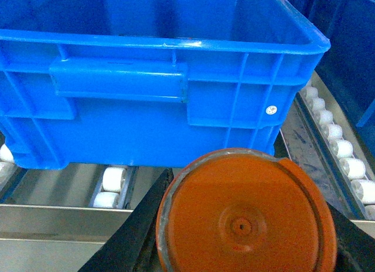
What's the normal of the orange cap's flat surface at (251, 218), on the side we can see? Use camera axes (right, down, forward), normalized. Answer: (-0.06, -0.26, -0.96)
